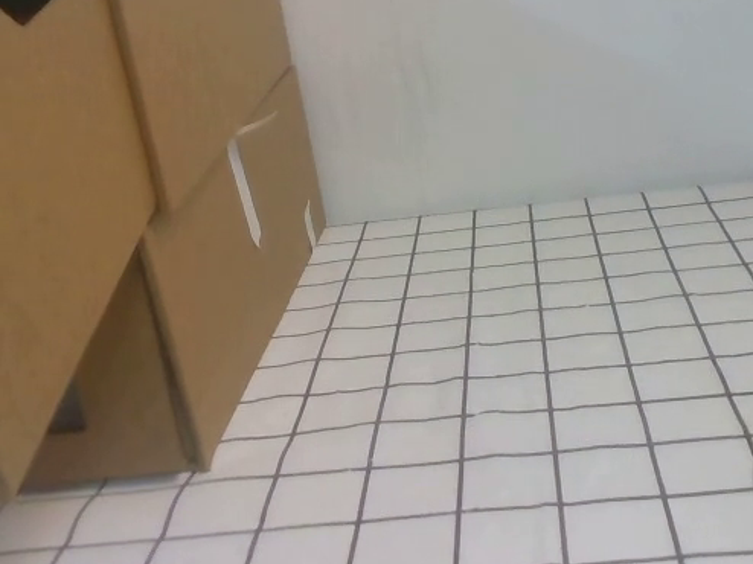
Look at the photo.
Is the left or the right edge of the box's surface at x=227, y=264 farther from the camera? right
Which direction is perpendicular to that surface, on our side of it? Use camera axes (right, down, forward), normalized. x=0.98, y=-0.05, z=-0.18
